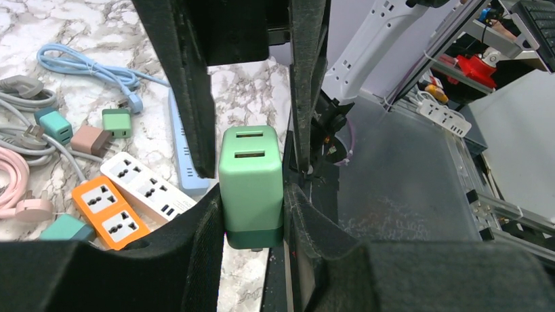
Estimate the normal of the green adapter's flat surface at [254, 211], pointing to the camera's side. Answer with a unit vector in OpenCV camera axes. (0.07, 0.41, -0.91)
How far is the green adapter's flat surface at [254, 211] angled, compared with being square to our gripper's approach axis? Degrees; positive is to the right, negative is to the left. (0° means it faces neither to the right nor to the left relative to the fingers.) 2
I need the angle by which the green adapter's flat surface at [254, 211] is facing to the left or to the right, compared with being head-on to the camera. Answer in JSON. {"direction": "none", "degrees": 0}
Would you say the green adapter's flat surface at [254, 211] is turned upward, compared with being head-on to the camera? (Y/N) N
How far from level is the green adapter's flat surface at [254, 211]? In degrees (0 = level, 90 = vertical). 63 degrees.
